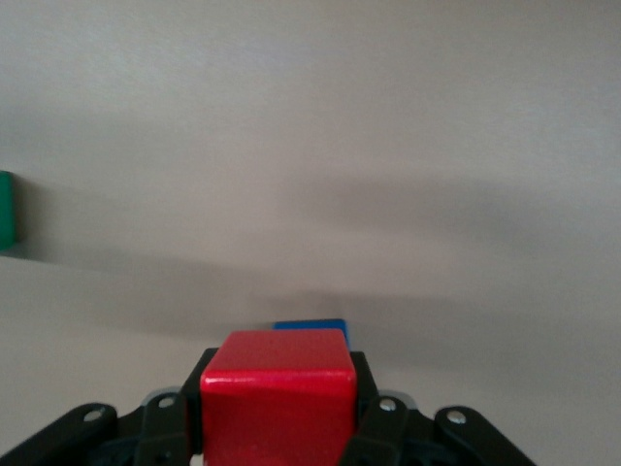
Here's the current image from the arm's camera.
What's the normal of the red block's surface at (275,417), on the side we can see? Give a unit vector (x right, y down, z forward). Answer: x=0.05, y=0.09, z=-0.99
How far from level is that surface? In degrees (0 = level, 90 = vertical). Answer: 9°.
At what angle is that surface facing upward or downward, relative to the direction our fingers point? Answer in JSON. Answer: {"direction": "up", "degrees": 1}
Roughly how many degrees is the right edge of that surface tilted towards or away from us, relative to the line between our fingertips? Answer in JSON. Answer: {"direction": "away", "degrees": 3}
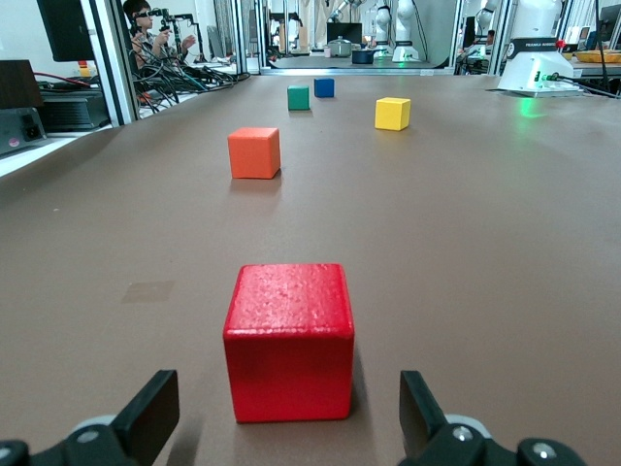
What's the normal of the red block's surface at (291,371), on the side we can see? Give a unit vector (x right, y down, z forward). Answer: x=0.03, y=0.40, z=-0.92
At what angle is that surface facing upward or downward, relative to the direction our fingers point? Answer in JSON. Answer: {"direction": "down", "degrees": 19}
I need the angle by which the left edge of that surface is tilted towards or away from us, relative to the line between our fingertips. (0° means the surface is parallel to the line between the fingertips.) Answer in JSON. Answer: {"direction": "towards", "degrees": 2}
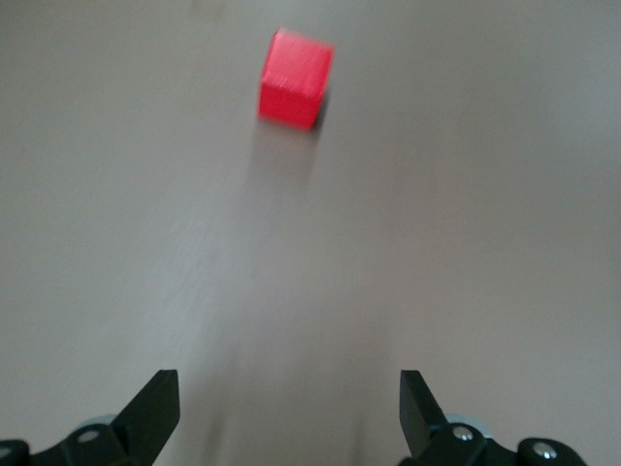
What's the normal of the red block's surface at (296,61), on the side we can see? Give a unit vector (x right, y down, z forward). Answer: x=0.21, y=-0.30, z=-0.93
